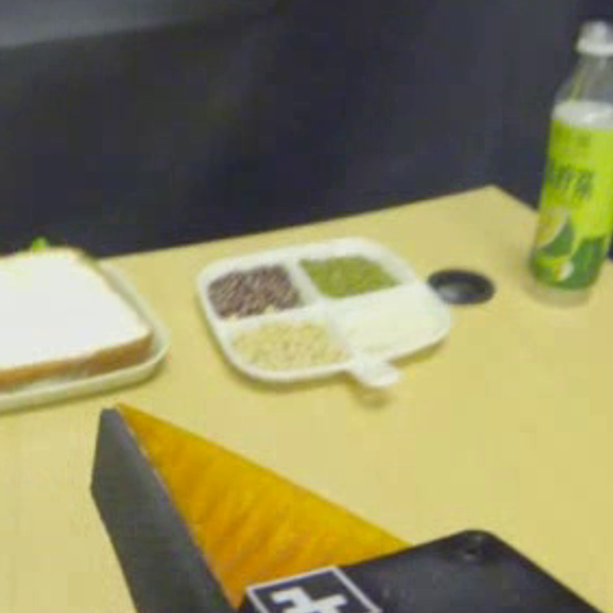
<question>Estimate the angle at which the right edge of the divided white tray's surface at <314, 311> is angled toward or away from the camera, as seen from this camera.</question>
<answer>Away by 7°.</answer>
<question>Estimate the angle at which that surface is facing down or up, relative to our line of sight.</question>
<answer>Up by 54°.</answer>
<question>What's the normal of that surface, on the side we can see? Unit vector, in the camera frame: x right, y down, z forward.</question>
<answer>(0.06, -0.81, -0.58)</answer>
